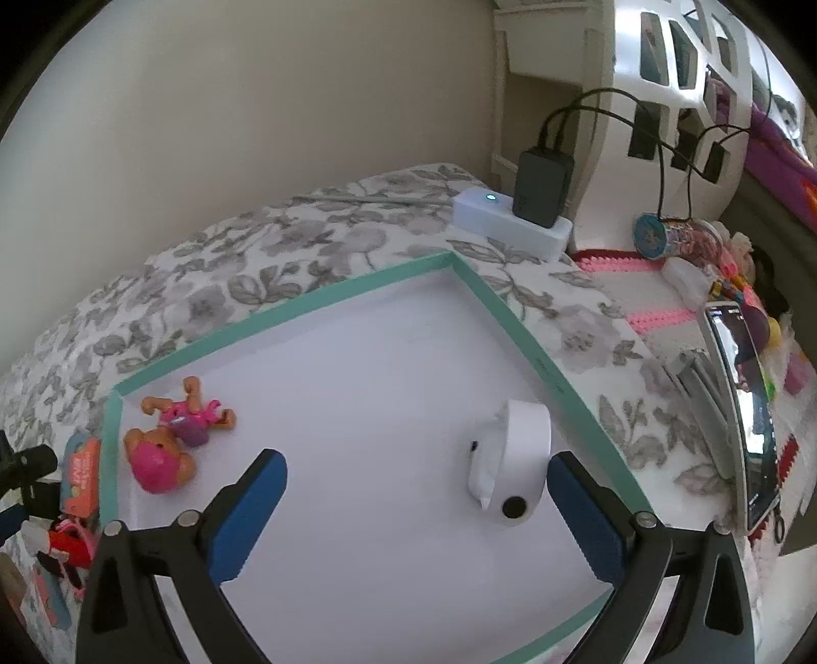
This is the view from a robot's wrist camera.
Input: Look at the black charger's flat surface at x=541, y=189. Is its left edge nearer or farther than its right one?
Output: farther
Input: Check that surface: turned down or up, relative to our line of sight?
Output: down
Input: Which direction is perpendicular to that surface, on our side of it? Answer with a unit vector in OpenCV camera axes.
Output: (-0.55, 0.68, -0.49)
